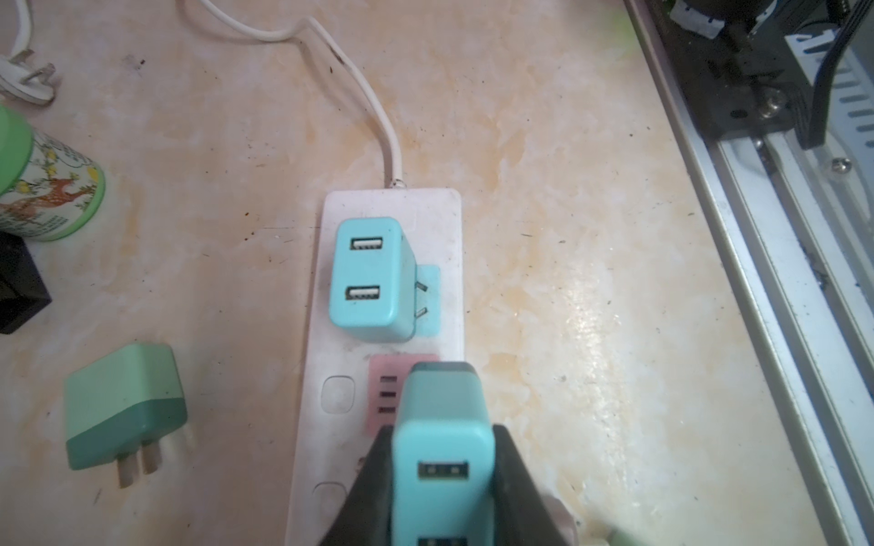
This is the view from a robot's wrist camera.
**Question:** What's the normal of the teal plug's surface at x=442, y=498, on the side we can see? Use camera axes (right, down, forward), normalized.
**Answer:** [-0.02, 0.01, -1.00]

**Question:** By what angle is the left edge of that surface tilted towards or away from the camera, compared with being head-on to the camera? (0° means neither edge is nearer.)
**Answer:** 0 degrees

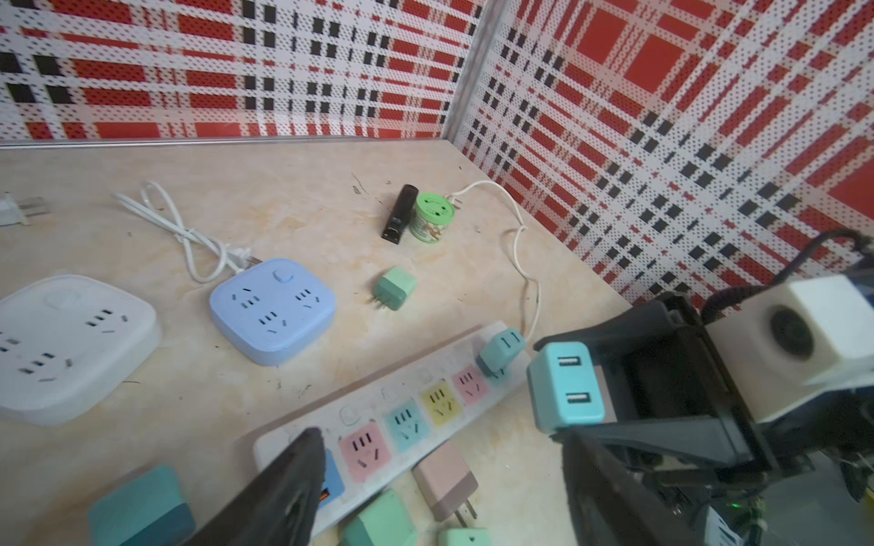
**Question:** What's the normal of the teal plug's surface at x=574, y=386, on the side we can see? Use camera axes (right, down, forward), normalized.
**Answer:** [-0.01, -0.54, -0.84]

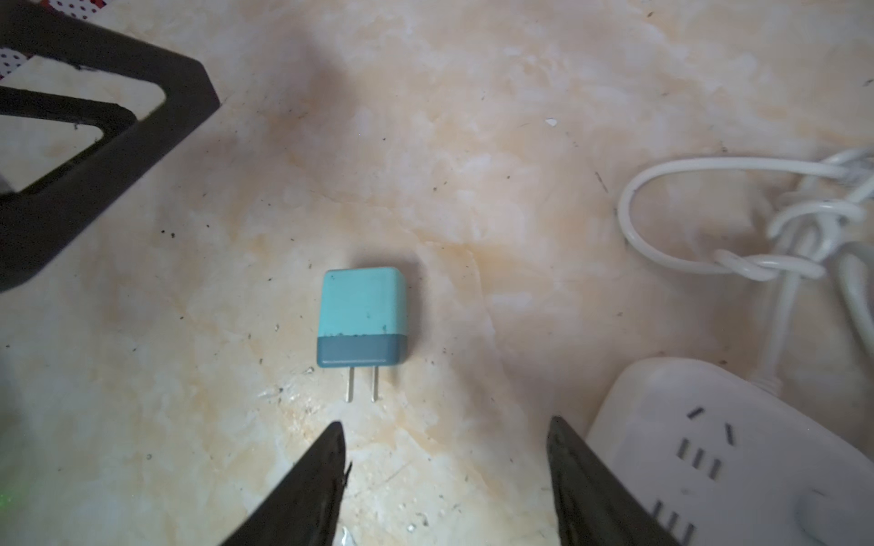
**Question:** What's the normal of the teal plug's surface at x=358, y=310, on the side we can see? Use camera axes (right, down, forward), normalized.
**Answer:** [-0.10, -0.29, -0.95]

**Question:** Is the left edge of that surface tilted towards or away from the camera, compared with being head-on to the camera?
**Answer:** Away from the camera

